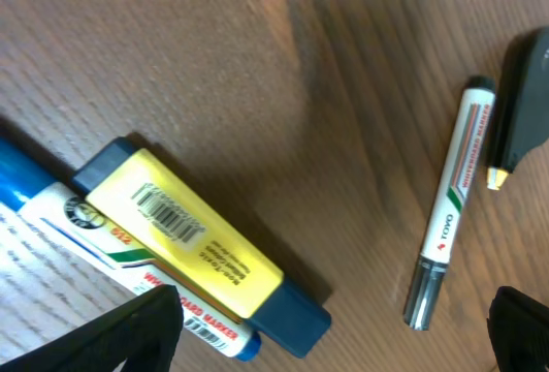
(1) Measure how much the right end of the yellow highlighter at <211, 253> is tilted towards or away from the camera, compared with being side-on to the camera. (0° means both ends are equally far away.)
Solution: Away by 16 degrees
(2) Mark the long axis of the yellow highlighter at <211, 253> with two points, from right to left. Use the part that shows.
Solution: <317, 342> and <95, 154>
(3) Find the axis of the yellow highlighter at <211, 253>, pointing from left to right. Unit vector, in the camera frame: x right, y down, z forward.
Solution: (0.68, 0.70, 0.22)
